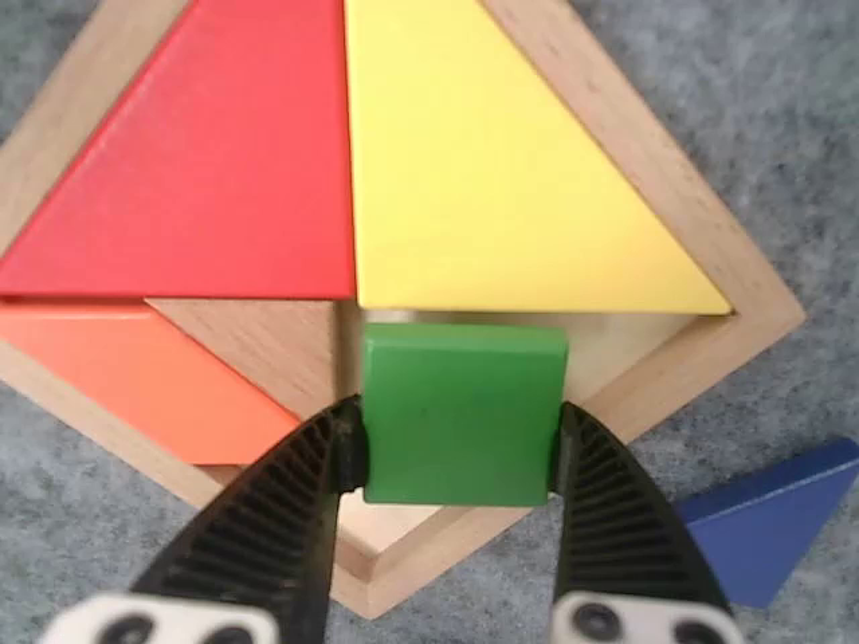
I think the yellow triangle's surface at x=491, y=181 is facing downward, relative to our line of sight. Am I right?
Yep.
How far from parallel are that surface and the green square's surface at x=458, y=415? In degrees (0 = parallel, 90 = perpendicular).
6 degrees.
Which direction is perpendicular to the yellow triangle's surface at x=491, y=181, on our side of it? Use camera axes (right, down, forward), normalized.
[0.03, 0.44, -0.90]
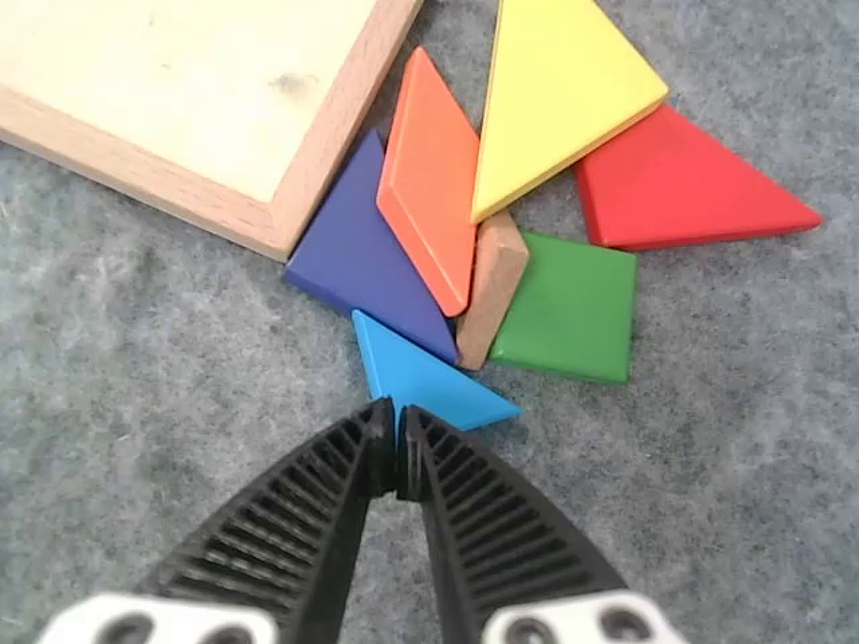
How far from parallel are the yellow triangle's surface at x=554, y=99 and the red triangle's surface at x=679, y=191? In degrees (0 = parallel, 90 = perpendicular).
4 degrees.
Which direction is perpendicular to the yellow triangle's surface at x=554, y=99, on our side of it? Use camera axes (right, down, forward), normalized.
[0.15, -0.21, -0.97]
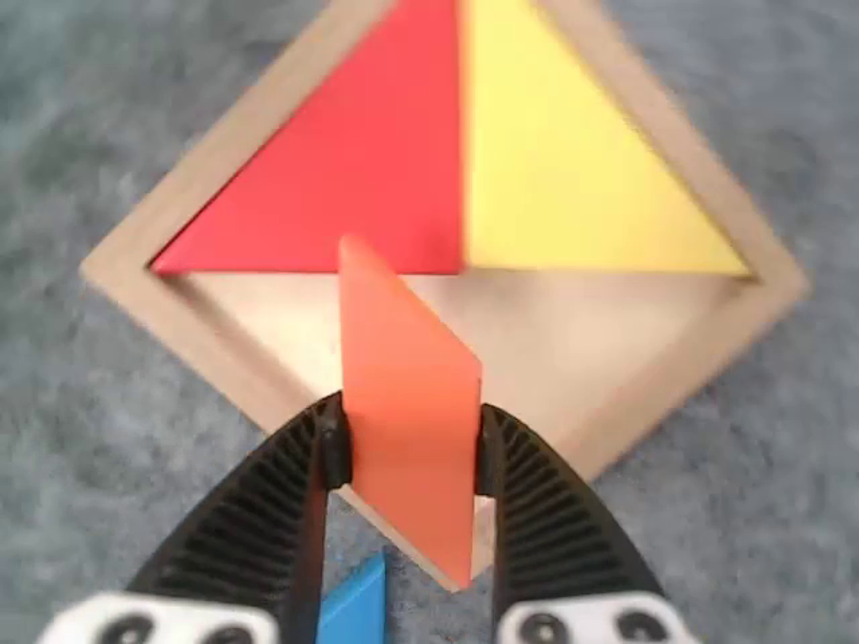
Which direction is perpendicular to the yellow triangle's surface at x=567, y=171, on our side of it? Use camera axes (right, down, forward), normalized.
[0.14, 0.24, -0.96]
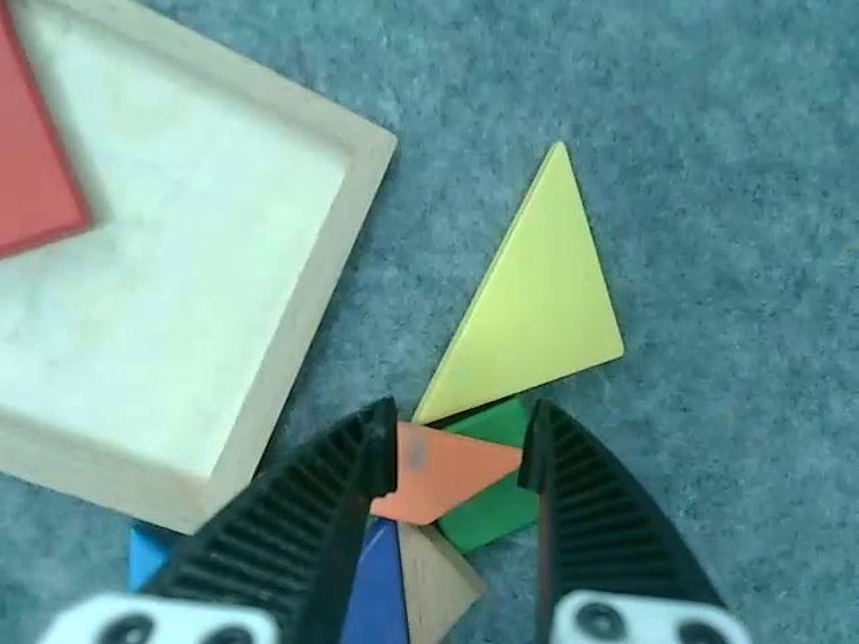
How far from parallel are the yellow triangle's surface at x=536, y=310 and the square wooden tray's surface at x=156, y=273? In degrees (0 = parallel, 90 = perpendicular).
1 degree.
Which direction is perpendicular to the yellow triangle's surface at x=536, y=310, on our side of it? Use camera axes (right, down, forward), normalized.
[0.21, -0.03, -0.98]
